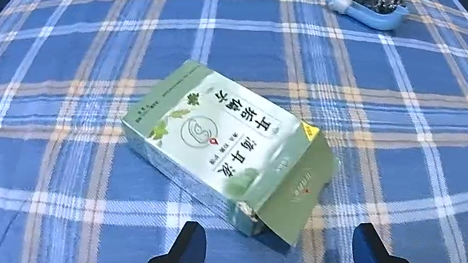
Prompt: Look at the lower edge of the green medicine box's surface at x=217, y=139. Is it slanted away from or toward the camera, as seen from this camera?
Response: toward

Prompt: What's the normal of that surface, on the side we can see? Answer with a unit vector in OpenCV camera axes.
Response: x=0.03, y=-0.56, z=-0.83

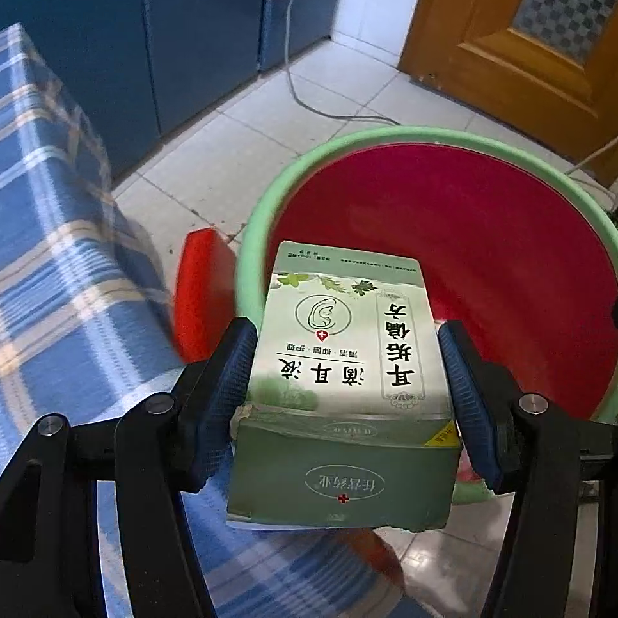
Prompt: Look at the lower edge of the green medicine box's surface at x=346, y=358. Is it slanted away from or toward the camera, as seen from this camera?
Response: toward

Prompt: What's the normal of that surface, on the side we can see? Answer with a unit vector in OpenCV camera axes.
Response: x=0.05, y=-0.67, z=-0.74

